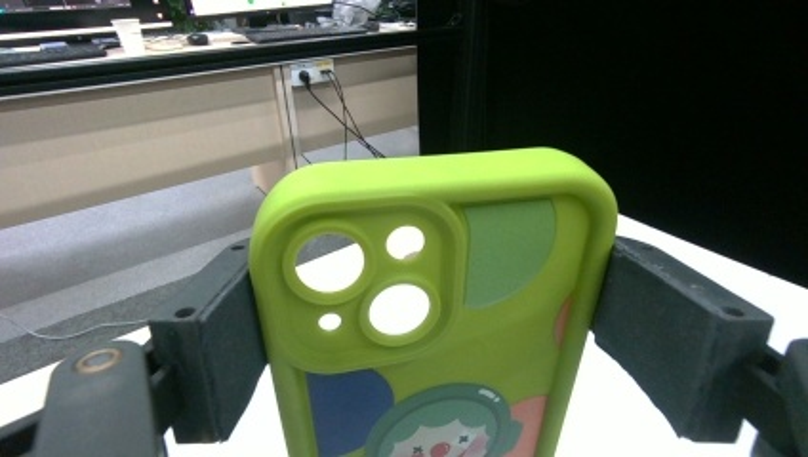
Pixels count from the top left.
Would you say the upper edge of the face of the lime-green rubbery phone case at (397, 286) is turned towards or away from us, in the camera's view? towards us
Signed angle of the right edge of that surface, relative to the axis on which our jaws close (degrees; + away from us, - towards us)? 10
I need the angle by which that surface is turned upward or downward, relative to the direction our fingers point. downward by 6 degrees
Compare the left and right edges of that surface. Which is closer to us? the left edge
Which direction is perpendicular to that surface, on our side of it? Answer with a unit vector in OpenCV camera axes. x=0.18, y=0.39, z=-0.90
